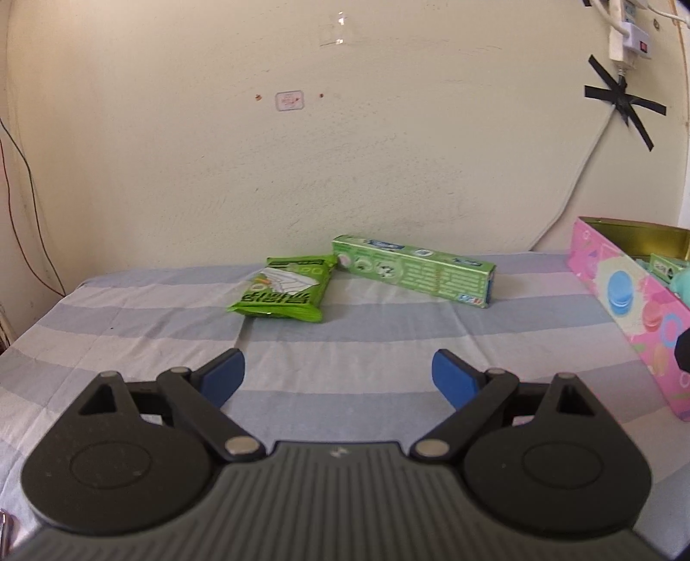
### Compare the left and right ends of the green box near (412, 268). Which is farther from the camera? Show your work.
Ends: right (492, 288); left (330, 250)
Axis, left to right (right, down, forward): x=0.79, y=0.23, z=-0.57
Result: Left

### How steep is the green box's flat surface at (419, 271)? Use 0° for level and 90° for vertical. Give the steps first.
Normal (right, down, forward): x=-0.62, y=0.36, z=-0.70
Up: x=-0.07, y=-0.88, z=-0.47
Result: 87 degrees

